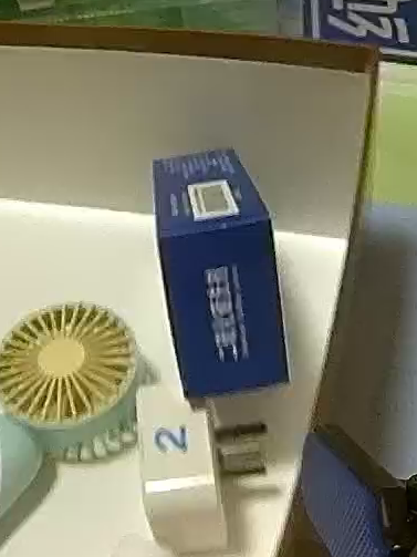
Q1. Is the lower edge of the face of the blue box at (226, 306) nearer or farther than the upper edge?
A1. farther

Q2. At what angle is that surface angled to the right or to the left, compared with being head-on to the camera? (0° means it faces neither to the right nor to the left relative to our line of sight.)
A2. to the right by 6 deg

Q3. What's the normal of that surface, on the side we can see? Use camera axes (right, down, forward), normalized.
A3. [0.07, 0.33, -0.94]

